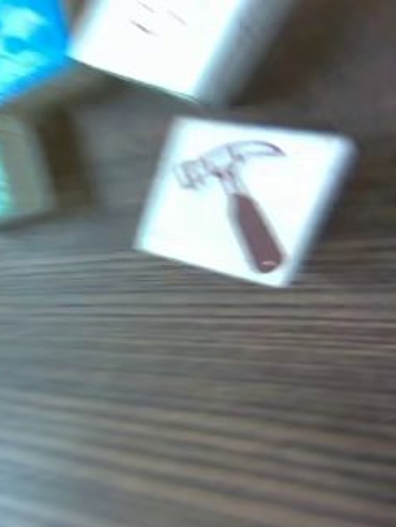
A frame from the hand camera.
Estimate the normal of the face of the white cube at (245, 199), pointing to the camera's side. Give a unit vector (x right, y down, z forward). (-0.20, 0.12, -0.97)
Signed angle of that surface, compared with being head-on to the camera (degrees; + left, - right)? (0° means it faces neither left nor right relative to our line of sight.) 8
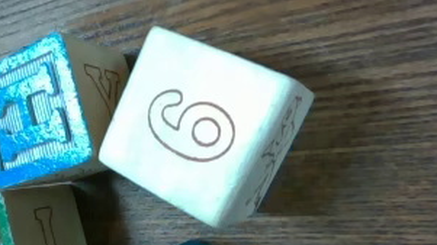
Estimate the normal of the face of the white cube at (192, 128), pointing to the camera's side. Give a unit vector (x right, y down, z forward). (-0.28, -0.04, -0.96)
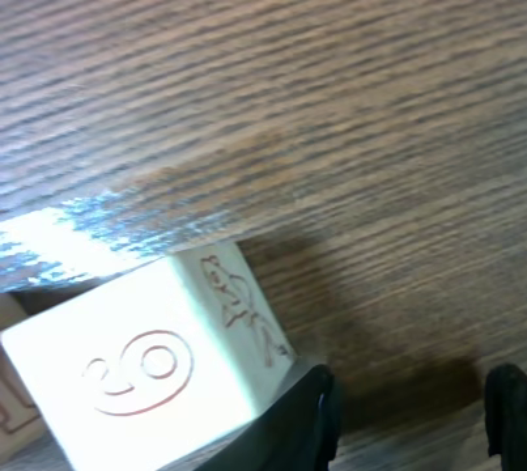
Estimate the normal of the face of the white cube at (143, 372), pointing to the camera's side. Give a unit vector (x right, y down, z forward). (-0.26, 0.08, -0.96)
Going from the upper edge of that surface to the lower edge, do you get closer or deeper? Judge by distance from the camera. Deeper
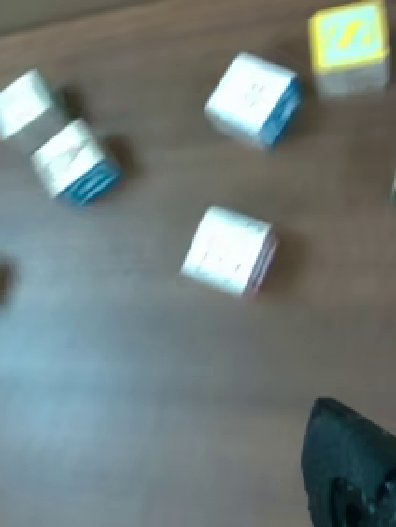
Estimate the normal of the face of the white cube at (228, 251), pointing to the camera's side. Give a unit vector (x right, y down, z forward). (-0.25, -0.10, -0.96)
